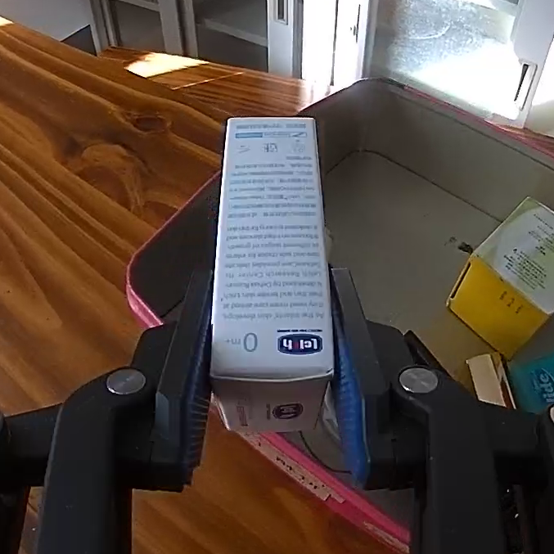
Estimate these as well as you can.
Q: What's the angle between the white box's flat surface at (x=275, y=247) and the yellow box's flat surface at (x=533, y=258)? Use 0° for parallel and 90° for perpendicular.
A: 1°
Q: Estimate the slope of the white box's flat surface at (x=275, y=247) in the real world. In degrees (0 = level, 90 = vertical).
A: 2°
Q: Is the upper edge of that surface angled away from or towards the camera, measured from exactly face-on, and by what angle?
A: 35° away
